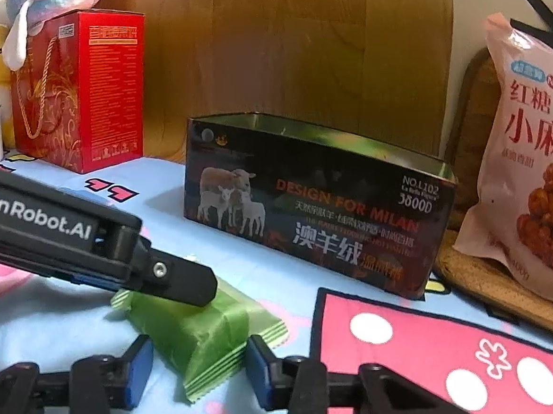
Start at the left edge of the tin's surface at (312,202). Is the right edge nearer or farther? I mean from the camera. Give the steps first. Normal (right, down, forward): (-0.40, 0.26, -0.88)
Result: Nearer.
